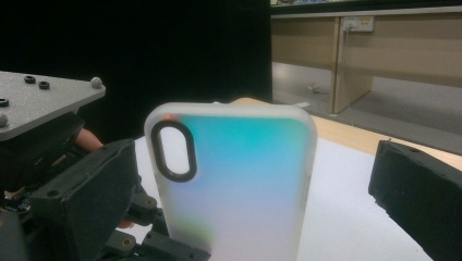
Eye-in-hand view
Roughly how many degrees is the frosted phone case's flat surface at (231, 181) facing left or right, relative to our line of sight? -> 6° left
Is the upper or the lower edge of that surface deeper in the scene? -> the lower edge
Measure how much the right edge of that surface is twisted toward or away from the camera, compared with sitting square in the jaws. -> 5° toward the camera
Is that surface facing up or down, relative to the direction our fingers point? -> down
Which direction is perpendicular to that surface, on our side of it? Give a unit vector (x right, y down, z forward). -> [-0.08, 0.48, -0.87]
